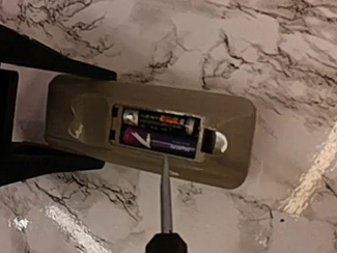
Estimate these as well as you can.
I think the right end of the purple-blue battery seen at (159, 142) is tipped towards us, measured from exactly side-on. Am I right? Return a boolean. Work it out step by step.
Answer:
Ends: right (196, 149); left (121, 134)
Axis, left to right (right, down, forward): x=0.92, y=0.16, z=-0.35
Result: true
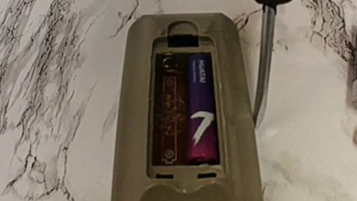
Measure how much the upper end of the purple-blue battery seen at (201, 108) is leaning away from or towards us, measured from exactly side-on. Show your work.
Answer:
Ends: upper (199, 54); lower (203, 163)
Axis, lower to upper (right, down, forward): x=0.00, y=-0.87, z=0.50
Result: away by 29°
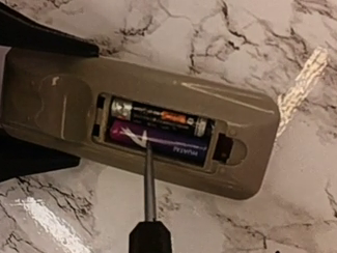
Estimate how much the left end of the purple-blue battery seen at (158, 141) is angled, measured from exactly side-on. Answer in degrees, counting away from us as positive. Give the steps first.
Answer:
Ends: left (109, 128); right (206, 153)
Axis, right to left (right, down, forward): x=-0.96, y=-0.25, z=0.09
Result: 7
